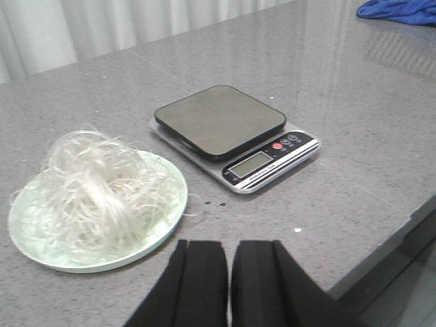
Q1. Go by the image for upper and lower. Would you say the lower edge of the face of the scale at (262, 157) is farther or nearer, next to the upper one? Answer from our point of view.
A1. nearer

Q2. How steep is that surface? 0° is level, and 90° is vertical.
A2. 8 degrees

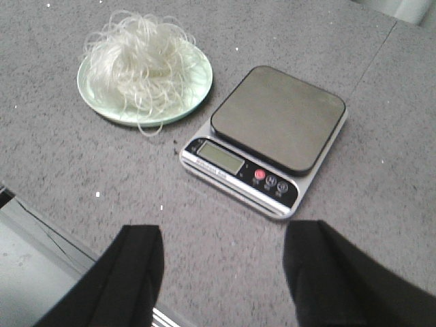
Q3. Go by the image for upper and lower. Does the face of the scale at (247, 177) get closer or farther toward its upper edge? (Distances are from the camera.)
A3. farther

